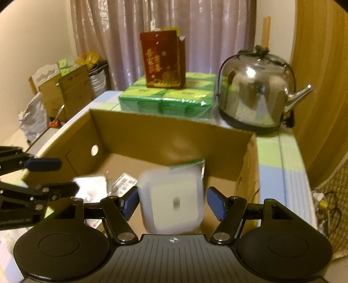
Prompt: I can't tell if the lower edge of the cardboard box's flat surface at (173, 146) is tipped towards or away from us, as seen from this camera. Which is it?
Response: away

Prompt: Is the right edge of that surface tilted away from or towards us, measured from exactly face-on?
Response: towards

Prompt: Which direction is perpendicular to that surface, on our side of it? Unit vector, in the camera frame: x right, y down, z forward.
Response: (-0.31, 0.62, -0.72)

